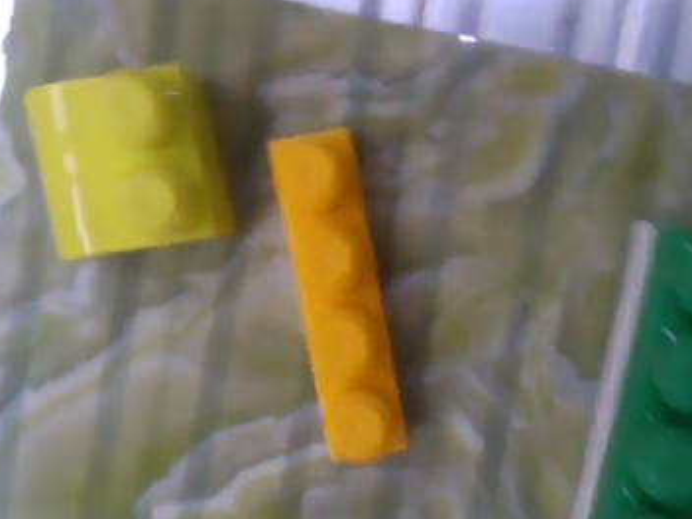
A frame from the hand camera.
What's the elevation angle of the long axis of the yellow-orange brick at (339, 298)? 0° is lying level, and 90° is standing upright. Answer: 0°
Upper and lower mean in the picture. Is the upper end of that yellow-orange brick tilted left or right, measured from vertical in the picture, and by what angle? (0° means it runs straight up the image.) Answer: 10° left
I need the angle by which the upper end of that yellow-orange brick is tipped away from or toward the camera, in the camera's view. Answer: 5° toward
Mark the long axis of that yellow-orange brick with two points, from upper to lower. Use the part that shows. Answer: (310, 134) and (367, 461)
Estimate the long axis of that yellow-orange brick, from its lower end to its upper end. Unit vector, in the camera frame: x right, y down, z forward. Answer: [-0.17, -0.99, -0.04]
